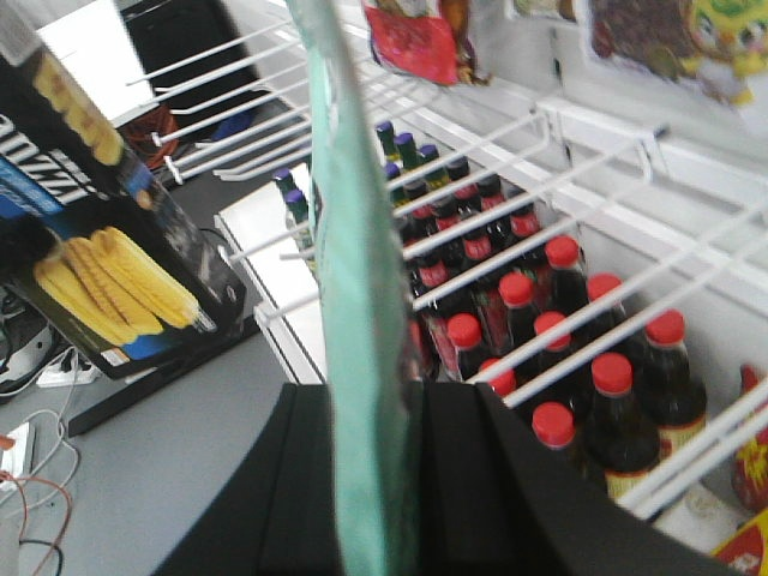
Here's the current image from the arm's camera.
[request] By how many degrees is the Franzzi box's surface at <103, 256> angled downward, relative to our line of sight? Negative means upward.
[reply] 35
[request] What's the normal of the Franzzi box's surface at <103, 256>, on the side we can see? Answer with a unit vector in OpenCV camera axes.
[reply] (0.06, 0.60, -0.80)
